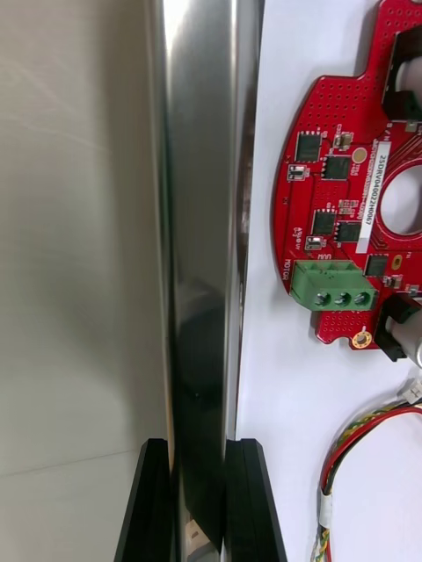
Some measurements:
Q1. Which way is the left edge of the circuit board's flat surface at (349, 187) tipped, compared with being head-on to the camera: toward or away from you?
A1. Toward.

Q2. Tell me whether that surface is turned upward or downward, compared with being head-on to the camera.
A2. Down.

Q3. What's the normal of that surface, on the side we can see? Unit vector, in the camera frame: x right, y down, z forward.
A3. (0.20, 0.39, -0.90)

